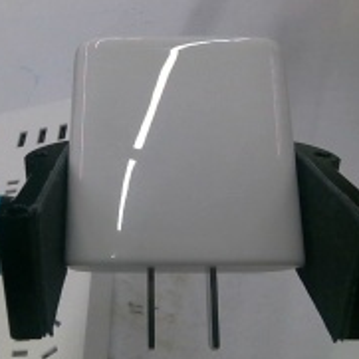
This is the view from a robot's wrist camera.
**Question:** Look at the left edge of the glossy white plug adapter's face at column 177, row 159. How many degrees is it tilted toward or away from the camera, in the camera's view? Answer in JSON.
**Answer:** {"direction": "toward", "degrees": 4}

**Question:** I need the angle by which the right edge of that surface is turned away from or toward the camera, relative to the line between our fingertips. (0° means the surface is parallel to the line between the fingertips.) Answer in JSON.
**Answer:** {"direction": "toward", "degrees": 1}

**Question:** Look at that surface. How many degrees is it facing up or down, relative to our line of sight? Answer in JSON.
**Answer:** {"direction": "up", "degrees": 9}

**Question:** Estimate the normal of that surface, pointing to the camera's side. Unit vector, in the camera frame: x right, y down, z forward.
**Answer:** x=0.08, y=-0.11, z=-0.99

